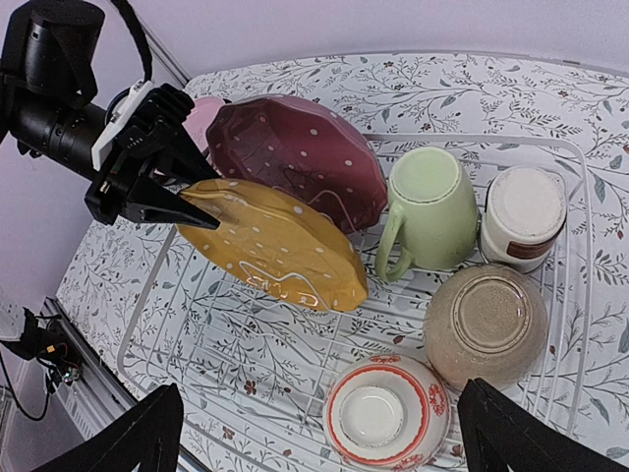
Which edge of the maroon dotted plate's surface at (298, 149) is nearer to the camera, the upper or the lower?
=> The upper edge
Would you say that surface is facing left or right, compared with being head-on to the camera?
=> Left
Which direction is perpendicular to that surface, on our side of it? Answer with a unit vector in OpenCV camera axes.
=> (-0.37, 0.82, -0.44)
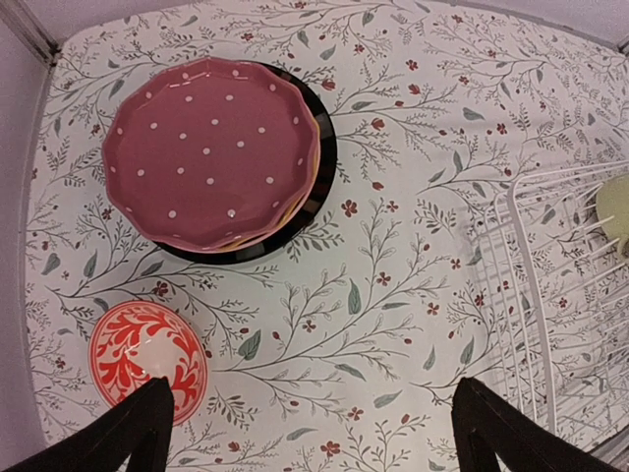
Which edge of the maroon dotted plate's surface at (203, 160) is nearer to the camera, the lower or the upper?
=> The lower edge
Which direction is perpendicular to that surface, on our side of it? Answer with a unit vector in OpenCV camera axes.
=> (0.17, -0.23, -0.96)
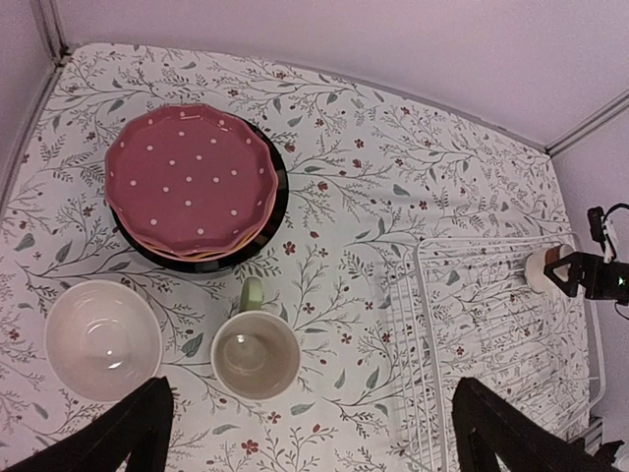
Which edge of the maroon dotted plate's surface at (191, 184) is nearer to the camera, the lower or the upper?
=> The lower edge
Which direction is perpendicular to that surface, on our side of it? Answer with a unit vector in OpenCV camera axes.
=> (0.42, -0.35, -0.84)
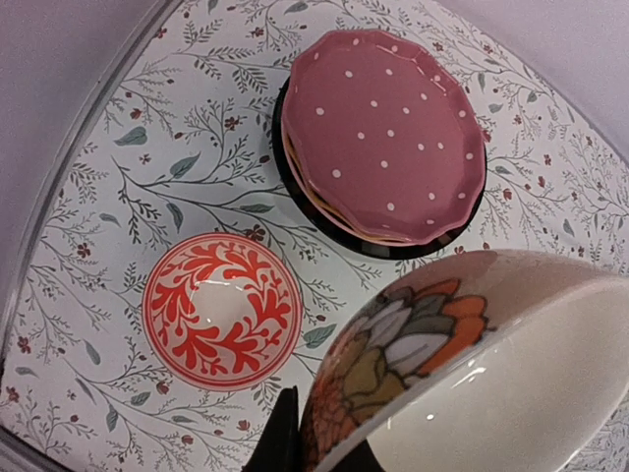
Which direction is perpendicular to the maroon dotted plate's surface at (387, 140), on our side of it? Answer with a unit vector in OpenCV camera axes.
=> (0.32, -0.10, -0.94)
